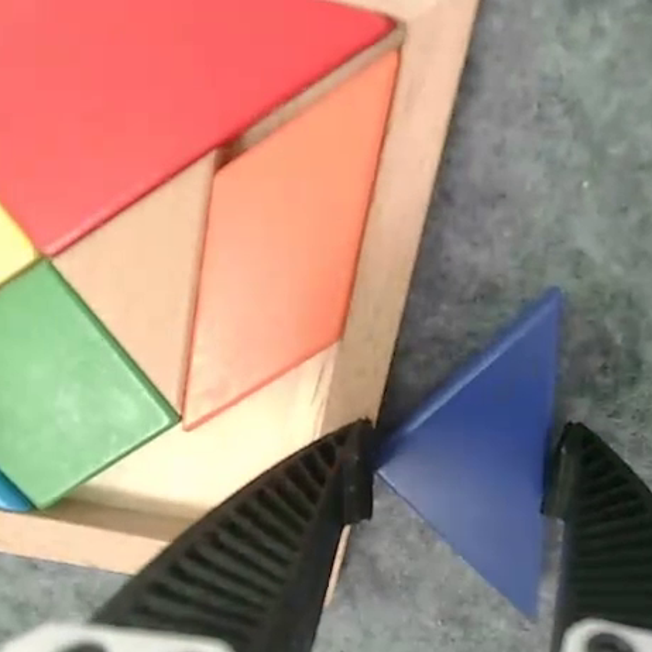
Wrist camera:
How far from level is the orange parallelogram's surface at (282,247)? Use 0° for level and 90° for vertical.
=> 2°
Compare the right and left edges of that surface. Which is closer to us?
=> right
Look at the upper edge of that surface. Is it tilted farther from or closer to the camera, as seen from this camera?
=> closer
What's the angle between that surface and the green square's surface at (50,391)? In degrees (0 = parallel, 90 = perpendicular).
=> 1°
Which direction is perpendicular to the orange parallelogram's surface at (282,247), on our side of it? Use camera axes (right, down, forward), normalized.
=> x=-0.17, y=0.30, z=-0.94
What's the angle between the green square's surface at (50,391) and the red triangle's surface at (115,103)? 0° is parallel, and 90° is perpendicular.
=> 1°
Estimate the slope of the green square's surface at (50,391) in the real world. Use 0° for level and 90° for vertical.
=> 2°
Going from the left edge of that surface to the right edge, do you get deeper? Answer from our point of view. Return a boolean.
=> false
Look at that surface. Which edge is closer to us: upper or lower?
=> upper
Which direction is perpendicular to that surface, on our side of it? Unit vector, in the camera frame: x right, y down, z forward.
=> x=-0.17, y=0.29, z=-0.94
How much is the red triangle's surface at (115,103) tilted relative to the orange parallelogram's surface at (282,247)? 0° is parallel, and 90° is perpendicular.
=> 1°
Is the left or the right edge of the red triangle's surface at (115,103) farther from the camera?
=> left
